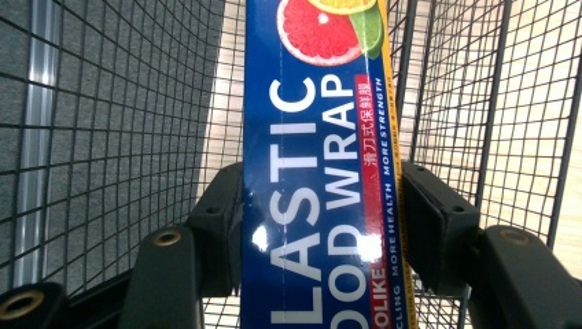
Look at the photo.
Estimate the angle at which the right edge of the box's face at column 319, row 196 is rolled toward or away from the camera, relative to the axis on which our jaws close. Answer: 5 degrees toward.
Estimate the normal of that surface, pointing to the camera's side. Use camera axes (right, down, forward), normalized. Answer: [-0.09, -0.13, -0.99]
